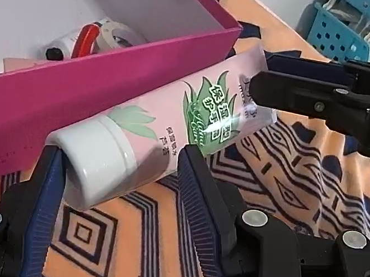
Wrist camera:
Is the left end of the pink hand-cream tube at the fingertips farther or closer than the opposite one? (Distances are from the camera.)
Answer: closer
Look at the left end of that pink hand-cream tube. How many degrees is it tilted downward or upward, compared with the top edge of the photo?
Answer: down by 26°
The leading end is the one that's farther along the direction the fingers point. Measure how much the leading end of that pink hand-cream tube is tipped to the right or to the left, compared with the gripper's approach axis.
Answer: right by 51°
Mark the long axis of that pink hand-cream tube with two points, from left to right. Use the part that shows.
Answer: 55,179 and 274,70
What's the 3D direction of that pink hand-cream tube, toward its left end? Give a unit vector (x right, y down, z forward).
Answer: [-0.66, 0.36, -0.66]
